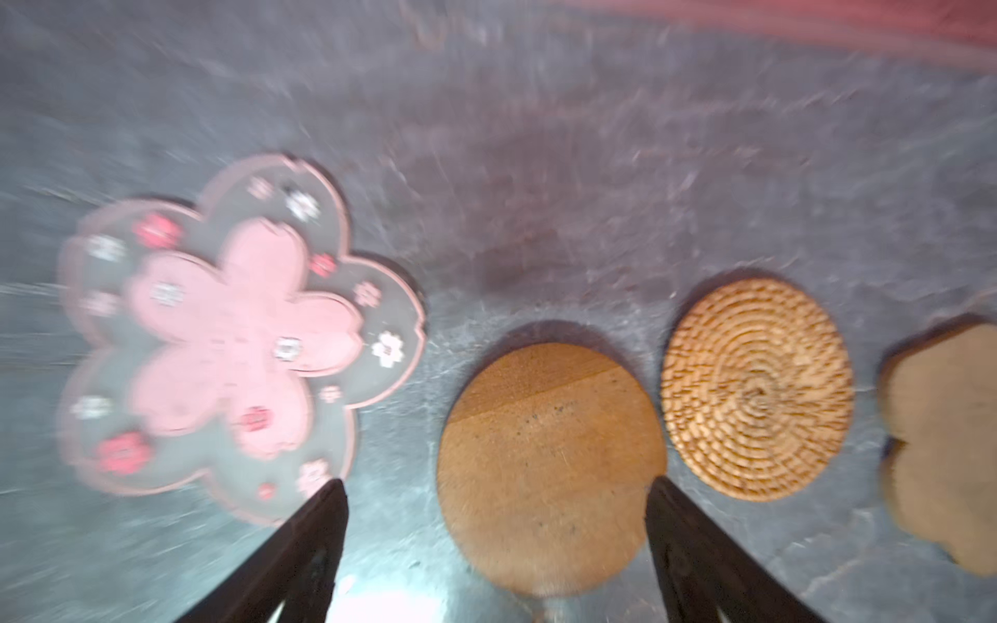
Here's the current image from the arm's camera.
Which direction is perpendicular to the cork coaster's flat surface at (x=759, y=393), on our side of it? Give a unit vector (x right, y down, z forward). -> [0.14, -0.01, -0.99]
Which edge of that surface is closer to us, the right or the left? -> left
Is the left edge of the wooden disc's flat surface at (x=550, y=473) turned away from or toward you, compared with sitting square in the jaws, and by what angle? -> 8° toward
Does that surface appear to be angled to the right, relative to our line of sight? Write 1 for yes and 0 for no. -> 1
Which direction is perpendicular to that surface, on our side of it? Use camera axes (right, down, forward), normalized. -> [0.16, -0.03, -0.99]
